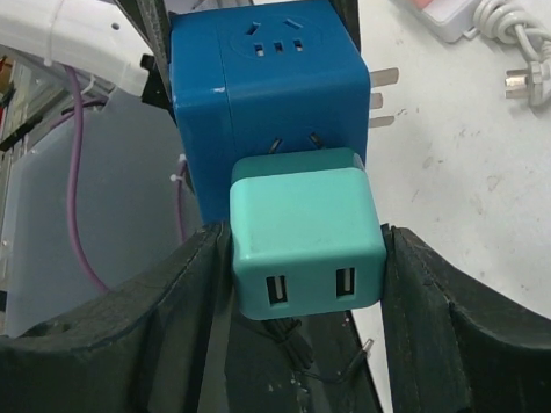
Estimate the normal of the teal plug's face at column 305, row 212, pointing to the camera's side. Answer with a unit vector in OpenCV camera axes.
x=-0.09, y=-0.70, z=-0.71
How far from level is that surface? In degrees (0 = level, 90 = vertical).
36 degrees
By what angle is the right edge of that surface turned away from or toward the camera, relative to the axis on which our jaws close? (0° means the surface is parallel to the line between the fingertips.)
Toward by 2 degrees
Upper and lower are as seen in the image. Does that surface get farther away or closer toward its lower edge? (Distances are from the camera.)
Closer
